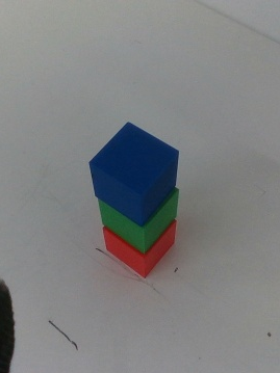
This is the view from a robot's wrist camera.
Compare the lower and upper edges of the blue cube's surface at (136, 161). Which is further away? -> Upper
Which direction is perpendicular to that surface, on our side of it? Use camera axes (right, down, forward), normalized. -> (-0.01, -0.47, -0.88)
